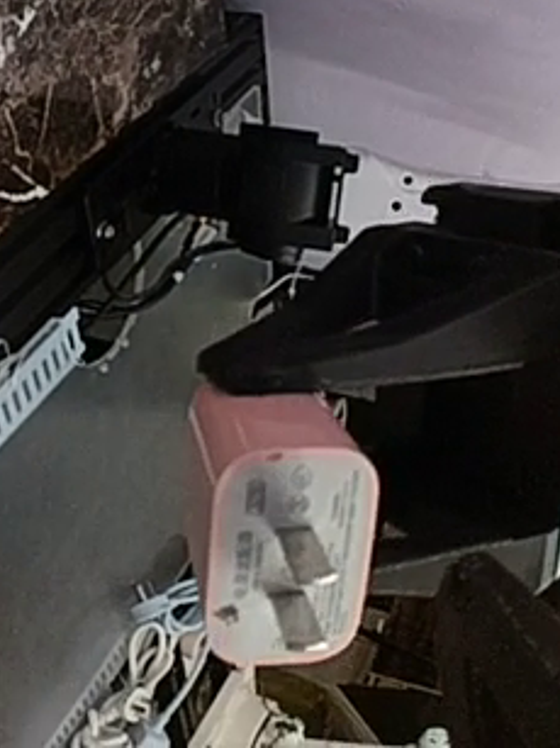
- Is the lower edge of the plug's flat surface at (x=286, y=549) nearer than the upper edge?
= no
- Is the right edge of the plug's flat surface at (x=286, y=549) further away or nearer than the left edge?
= further away
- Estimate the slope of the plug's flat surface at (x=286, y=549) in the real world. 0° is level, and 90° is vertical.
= 59°
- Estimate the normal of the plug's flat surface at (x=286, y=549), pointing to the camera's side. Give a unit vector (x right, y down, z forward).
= [0.18, 0.27, -0.95]
